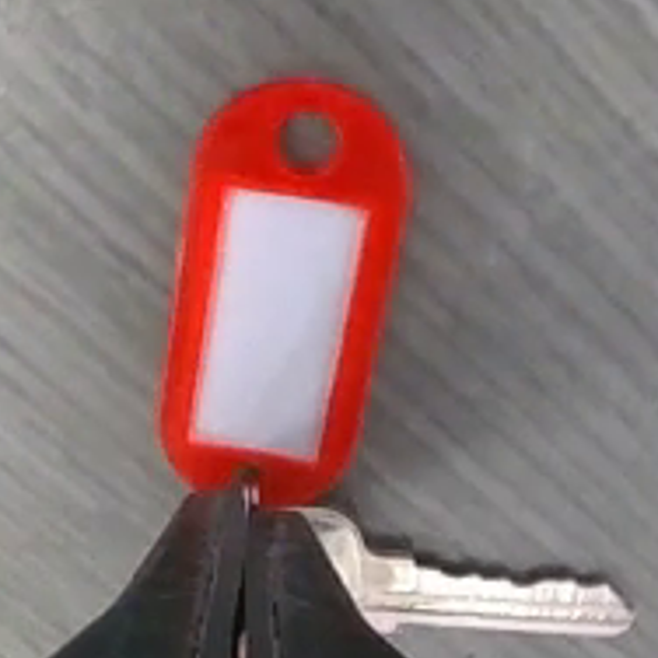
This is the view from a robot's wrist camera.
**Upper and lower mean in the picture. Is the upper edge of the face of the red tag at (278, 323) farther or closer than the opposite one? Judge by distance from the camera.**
closer

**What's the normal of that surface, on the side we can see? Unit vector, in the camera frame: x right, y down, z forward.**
(0.02, 0.45, -0.89)

